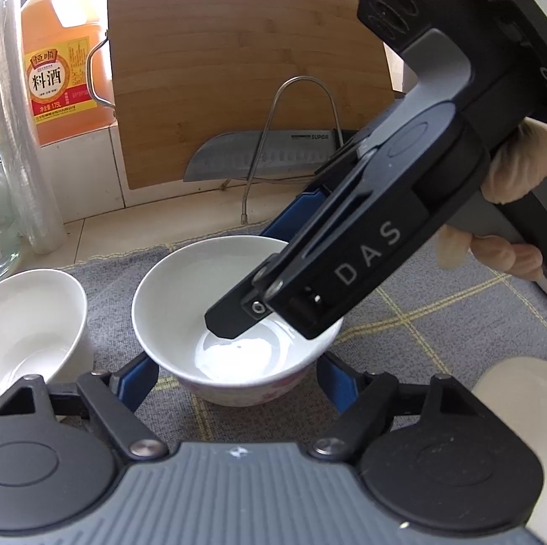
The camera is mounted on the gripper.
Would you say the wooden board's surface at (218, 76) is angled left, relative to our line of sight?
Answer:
No.
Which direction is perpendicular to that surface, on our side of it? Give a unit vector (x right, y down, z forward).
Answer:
x=0.43, y=0.28, z=-0.86
